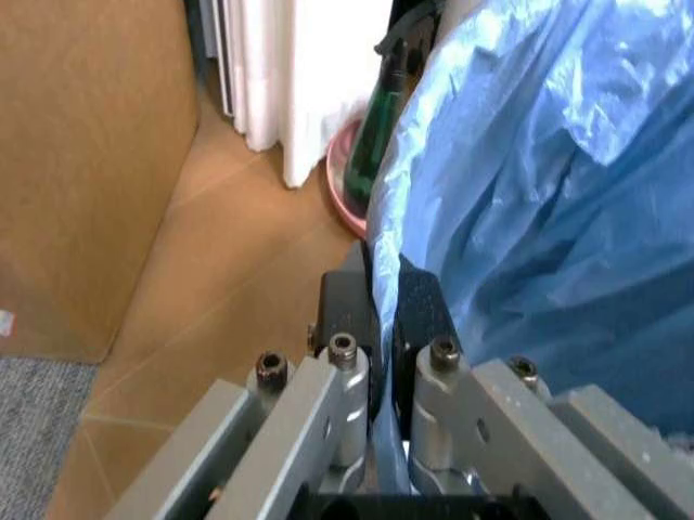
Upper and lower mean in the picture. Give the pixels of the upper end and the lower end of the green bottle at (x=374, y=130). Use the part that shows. (x=403, y=40) and (x=347, y=211)
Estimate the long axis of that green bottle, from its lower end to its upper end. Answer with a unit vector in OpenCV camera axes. (0.32, -0.68, -0.66)
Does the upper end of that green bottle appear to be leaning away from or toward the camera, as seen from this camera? Toward the camera.
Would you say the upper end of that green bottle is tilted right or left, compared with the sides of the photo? Right.
